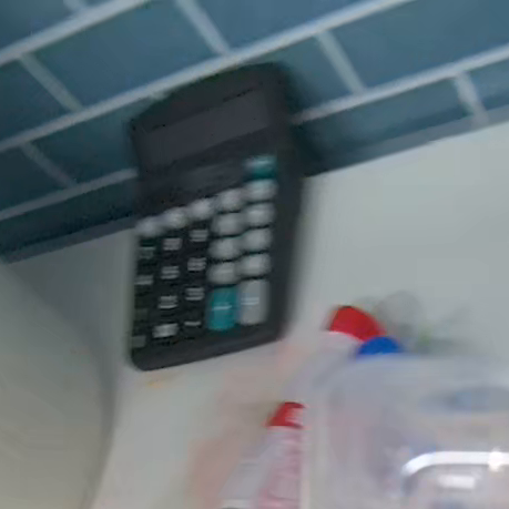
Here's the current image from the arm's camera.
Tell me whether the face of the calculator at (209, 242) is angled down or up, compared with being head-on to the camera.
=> up
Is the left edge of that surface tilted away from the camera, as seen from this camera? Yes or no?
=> yes
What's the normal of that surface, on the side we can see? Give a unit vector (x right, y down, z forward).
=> [-0.64, -0.46, -0.61]
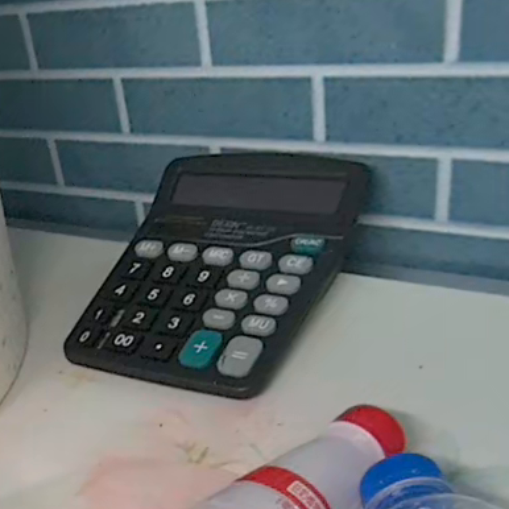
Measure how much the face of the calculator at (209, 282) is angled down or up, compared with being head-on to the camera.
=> up by 47°
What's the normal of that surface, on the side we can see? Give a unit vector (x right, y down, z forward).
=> [-0.17, -0.73, -0.66]
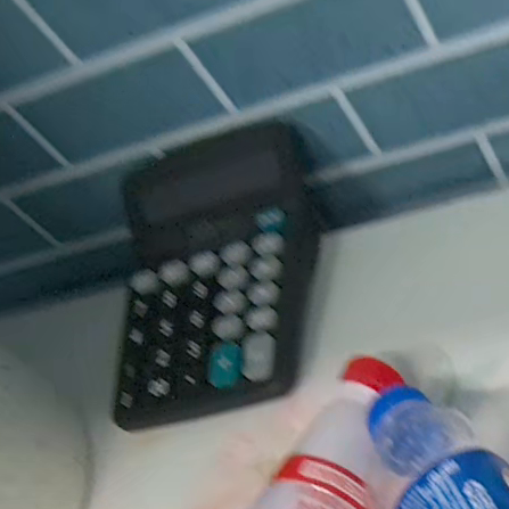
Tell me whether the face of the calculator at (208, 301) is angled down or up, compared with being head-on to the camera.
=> up
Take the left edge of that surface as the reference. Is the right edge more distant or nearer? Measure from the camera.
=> nearer
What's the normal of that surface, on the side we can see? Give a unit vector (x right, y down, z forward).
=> [-0.64, -0.52, -0.57]
